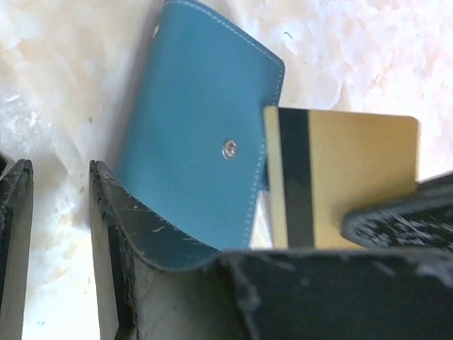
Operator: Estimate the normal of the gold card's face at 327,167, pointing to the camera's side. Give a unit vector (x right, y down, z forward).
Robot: x=-0.42, y=0.44, z=-0.79
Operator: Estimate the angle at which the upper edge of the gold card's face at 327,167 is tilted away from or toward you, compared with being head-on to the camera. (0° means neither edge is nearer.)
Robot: 27 degrees toward
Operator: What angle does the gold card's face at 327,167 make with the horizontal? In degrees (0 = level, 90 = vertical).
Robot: 74 degrees
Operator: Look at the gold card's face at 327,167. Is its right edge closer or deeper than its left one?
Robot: Closer
